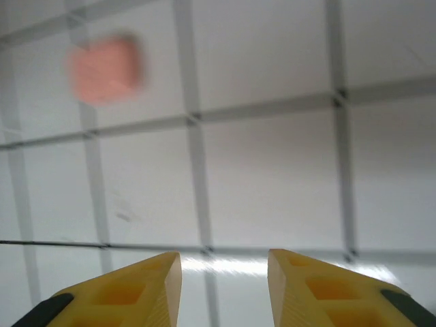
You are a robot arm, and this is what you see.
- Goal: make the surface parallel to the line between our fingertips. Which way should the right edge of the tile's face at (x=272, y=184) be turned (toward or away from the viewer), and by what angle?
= Turn it away from the viewer by 19°.
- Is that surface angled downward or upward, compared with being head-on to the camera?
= Downward.
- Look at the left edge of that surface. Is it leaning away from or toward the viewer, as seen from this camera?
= Away from the viewer.
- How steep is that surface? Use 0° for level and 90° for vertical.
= 0°.
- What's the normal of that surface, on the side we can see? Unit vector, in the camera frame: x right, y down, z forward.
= x=-0.34, y=0.08, z=-0.94
